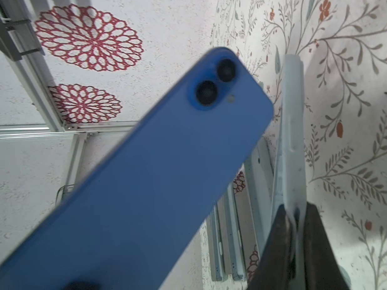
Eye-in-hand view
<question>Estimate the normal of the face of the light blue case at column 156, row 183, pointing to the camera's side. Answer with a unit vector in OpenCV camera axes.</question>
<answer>x=0.33, y=0.30, z=-0.90</answer>
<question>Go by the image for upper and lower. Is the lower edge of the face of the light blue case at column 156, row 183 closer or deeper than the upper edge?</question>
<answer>deeper</answer>
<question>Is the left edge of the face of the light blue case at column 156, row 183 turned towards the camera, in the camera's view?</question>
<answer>yes</answer>
